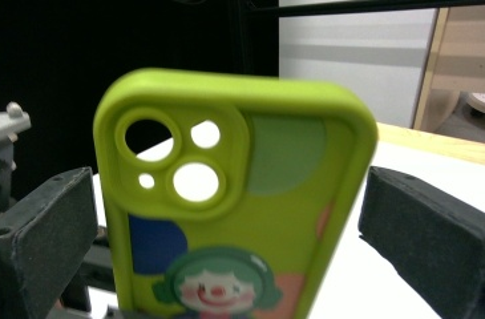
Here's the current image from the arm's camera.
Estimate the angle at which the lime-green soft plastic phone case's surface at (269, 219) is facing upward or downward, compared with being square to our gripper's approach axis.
10 degrees downward
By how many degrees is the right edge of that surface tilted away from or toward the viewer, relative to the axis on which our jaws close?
4 degrees toward the viewer
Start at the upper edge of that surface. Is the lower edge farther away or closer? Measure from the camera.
farther away
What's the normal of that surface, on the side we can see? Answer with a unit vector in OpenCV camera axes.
x=0.06, y=0.47, z=-0.88
